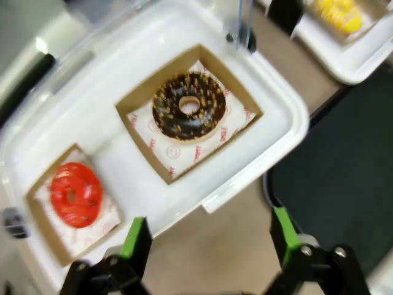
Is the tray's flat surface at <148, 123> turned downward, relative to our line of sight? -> no
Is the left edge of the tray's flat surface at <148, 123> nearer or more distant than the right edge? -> more distant
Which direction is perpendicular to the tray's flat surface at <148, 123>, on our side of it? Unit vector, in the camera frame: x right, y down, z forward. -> x=-0.12, y=-0.16, z=-0.98
